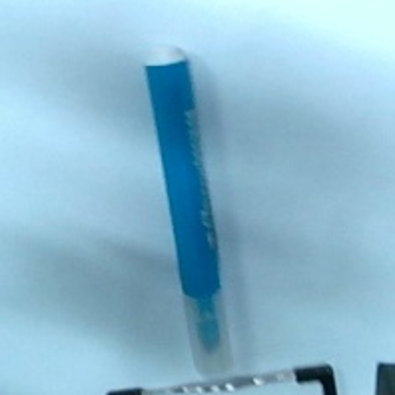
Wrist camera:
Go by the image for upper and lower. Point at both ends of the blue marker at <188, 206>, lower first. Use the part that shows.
<215, 372> and <163, 48>

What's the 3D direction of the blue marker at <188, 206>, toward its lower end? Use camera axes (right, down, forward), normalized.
[0.15, 0.94, 0.32]

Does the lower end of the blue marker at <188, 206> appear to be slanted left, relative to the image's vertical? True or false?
false

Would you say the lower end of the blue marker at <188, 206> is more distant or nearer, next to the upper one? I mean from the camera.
more distant

